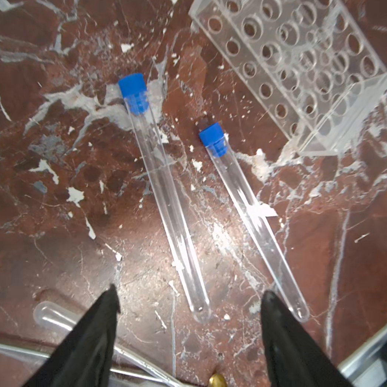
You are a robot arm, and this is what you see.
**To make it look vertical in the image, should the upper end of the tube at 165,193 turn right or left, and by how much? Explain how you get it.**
Ends: upper 129,75; lower 204,320
Result: turn it right by 17 degrees

